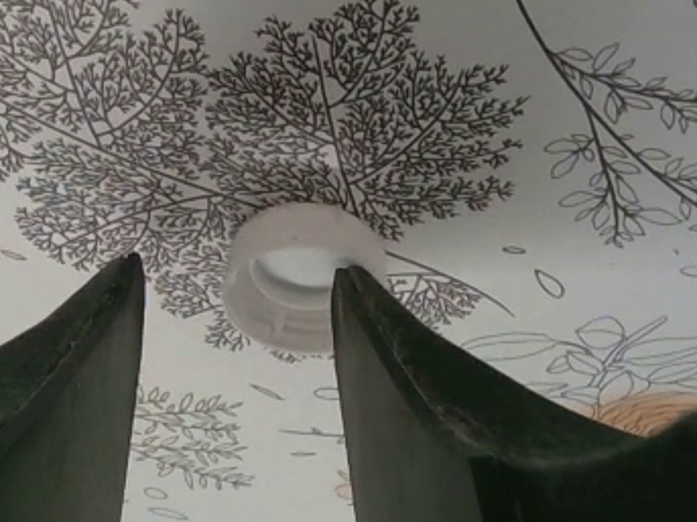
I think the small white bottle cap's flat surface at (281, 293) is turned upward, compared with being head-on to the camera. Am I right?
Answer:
No.
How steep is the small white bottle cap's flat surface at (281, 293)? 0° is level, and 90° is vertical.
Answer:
7°.
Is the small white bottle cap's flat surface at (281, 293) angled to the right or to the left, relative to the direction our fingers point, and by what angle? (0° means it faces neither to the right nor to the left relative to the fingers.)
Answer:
Left by 8°.
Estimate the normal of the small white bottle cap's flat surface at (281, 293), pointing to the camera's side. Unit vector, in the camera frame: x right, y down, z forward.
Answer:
[-0.03, 0.63, -0.77]
